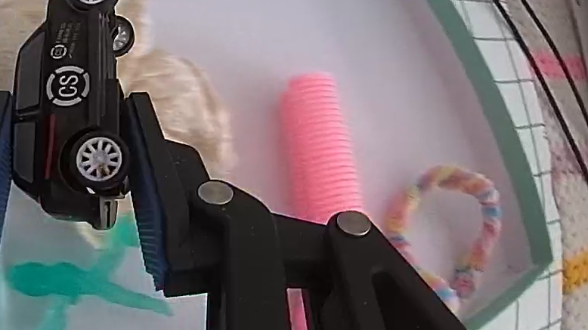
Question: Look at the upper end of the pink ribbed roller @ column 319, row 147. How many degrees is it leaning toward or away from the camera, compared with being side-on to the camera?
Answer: 18 degrees away from the camera

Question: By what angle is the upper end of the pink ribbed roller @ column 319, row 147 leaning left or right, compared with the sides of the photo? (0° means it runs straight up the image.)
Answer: 11 degrees left

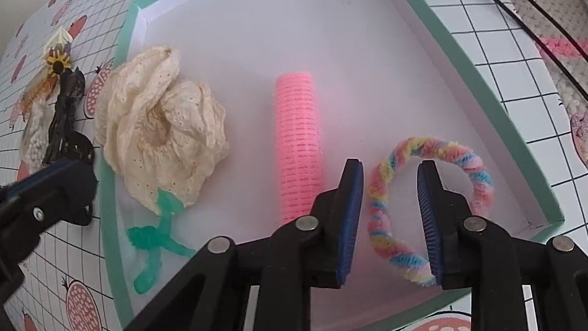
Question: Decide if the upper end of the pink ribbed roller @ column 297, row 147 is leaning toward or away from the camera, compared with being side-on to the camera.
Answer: away from the camera

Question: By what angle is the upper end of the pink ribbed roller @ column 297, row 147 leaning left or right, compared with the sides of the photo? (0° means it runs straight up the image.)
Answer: 3 degrees left

